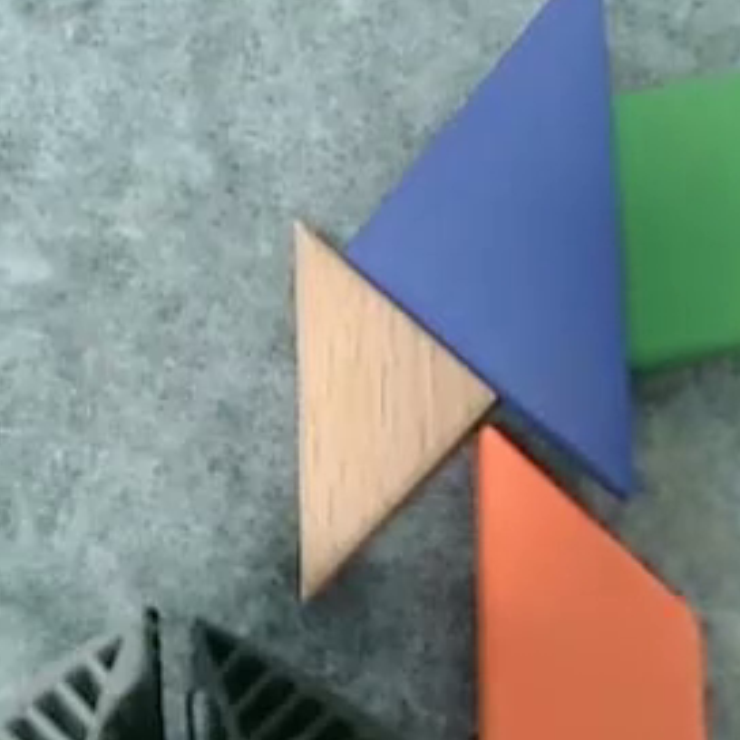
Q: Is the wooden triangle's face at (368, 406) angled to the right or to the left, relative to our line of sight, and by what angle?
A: Right by 6°.
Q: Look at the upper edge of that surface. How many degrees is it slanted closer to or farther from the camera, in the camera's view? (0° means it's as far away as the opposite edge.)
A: Farther by 12°.
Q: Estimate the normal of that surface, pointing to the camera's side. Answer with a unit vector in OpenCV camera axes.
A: (0.11, -0.23, -0.97)
